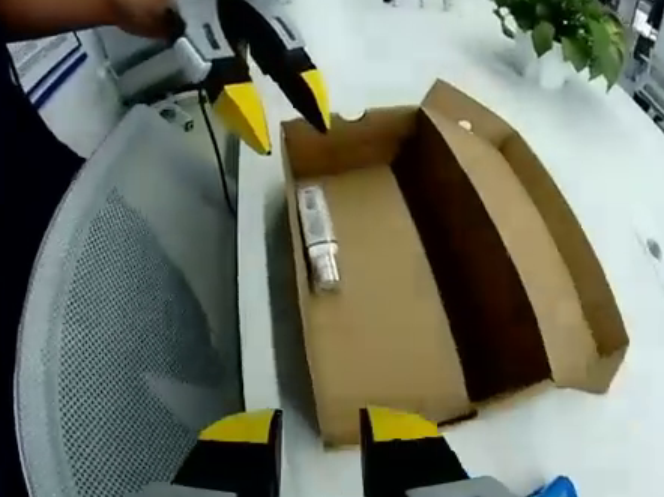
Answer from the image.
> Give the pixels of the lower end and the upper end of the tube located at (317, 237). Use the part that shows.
(328, 289) and (307, 184)
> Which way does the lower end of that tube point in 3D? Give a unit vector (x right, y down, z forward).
[0.18, 0.86, -0.47]
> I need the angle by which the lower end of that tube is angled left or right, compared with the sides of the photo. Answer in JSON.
{"direction": "right", "degrees": 11}
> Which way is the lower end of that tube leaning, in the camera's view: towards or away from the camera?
Towards.
